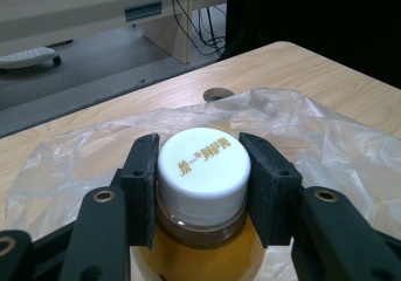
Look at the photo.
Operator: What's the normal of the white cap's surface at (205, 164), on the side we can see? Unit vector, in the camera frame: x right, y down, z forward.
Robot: x=0.07, y=-0.77, z=-0.64
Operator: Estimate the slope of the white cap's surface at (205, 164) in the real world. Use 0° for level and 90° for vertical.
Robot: 5°
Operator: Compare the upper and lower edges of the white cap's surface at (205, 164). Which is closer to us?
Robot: the lower edge
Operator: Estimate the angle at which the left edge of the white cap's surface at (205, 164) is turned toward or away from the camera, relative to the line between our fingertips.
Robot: 0°
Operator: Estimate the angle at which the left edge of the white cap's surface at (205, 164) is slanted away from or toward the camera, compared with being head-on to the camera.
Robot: toward the camera by 7°
